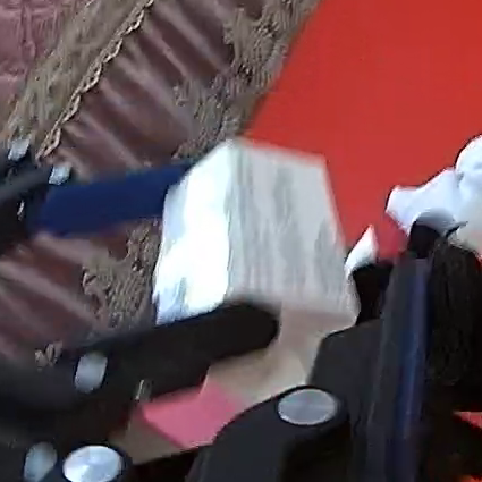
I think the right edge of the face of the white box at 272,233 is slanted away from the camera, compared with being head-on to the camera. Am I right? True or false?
true
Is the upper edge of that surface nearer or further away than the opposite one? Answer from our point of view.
further away
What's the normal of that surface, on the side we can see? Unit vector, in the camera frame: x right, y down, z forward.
[0.30, -0.69, -0.66]
